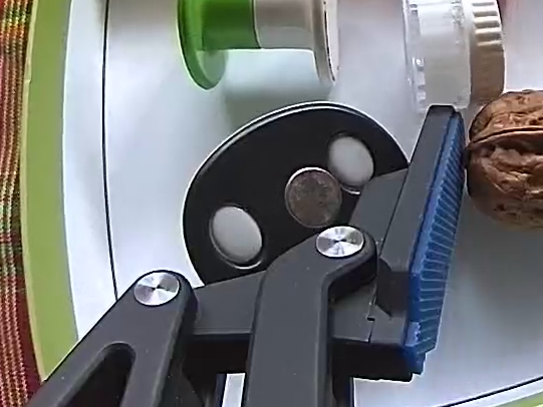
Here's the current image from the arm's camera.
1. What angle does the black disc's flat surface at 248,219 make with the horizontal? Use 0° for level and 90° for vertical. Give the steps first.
Normal (right, down, forward): x=-0.19, y=0.11, z=-0.98
Up: x=-0.21, y=-0.27, z=-0.94
Result: 22°
